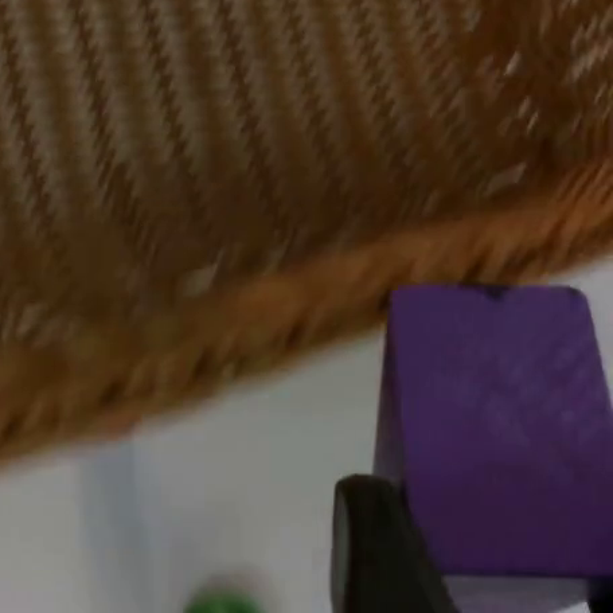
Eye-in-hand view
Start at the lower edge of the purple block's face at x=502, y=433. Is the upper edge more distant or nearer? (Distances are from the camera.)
More distant.

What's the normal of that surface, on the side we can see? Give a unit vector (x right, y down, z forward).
[0.03, -0.61, -0.79]

